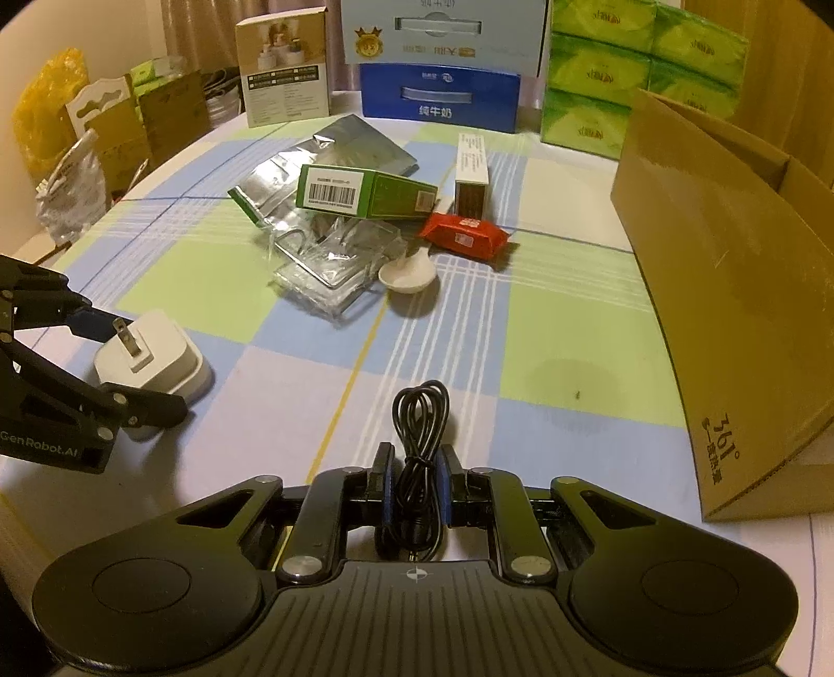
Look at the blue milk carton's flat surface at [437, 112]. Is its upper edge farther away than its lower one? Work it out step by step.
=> Normal (right, down, forward): x=-0.29, y=0.69, z=-0.66
Result: nope
